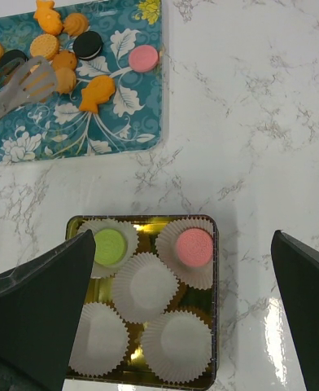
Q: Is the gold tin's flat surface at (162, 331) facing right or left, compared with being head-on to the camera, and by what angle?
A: 14° left.
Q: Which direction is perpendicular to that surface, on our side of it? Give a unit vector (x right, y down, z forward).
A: (-0.26, -0.27, -0.93)
